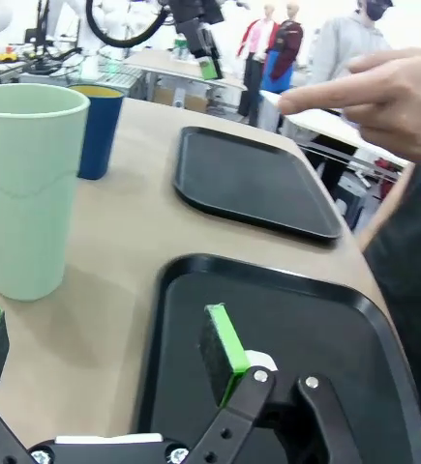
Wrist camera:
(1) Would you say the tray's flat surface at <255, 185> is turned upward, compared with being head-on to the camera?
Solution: yes
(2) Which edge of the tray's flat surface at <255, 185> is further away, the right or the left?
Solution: right
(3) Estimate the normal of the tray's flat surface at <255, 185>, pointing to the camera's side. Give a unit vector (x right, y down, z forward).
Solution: [0.28, -0.81, -0.52]
